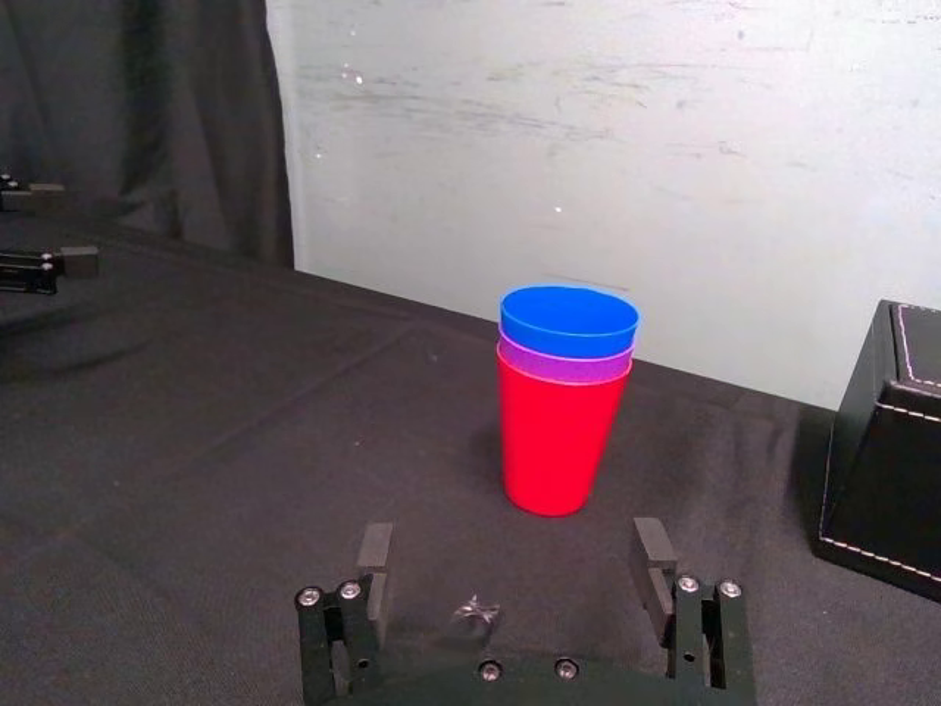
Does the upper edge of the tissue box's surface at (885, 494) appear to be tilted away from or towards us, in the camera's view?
Towards us
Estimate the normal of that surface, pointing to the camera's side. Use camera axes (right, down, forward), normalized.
[-0.54, 0.36, -0.77]
